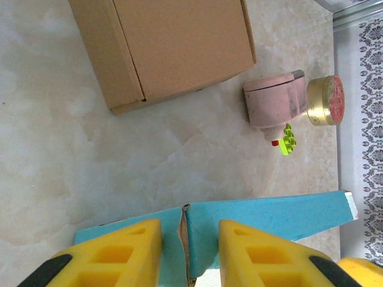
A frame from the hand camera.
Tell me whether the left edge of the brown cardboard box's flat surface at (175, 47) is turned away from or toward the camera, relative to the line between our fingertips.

Toward the camera

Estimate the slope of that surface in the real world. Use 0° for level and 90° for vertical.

0°

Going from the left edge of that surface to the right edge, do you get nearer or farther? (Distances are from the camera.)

Farther

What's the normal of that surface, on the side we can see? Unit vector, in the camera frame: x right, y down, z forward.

[0.67, 0.00, -0.74]

